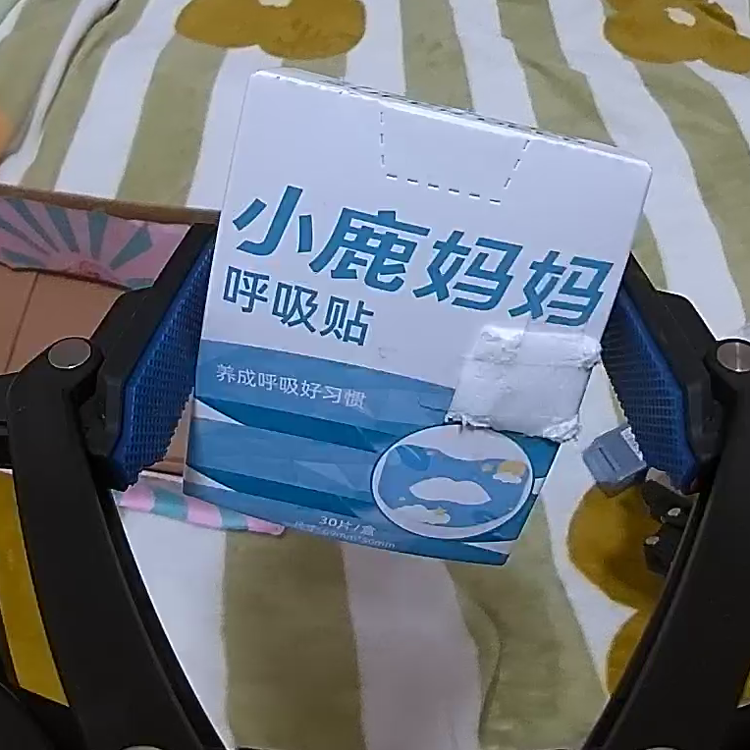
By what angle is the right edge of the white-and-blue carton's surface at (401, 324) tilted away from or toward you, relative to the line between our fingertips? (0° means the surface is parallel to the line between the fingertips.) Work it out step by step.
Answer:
Normal (right, down, forward): [-0.10, 0.44, -0.89]
Line between the fingertips: [1.00, 0.01, -0.04]
Result: 3° toward
